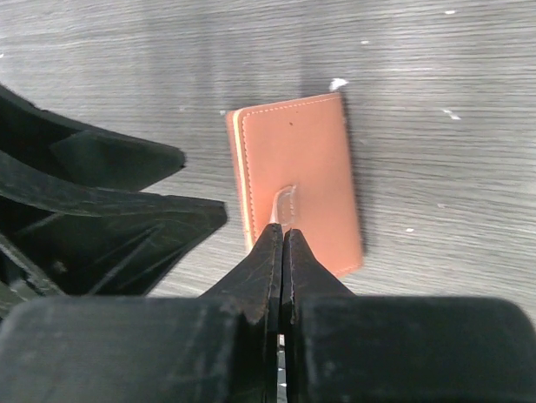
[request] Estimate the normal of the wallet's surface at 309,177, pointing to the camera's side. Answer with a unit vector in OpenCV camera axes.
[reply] x=0.62, y=0.07, z=-0.78
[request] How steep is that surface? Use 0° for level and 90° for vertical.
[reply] 66°.
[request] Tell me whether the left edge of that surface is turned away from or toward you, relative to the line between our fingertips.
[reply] Toward.
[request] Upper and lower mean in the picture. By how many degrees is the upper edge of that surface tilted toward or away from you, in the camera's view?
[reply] 2° toward.
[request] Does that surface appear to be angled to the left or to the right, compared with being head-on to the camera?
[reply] Right.
